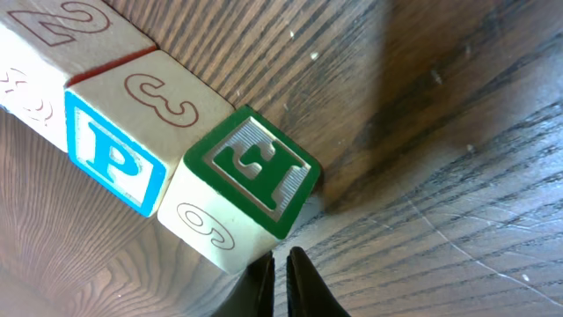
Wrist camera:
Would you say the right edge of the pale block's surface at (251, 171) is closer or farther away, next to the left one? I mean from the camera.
Farther away
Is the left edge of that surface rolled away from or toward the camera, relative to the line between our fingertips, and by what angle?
Toward the camera by 21 degrees
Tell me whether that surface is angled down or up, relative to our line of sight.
Up
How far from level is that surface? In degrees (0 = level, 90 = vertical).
75 degrees
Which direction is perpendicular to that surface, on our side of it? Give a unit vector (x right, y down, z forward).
[0.36, -0.39, -0.85]
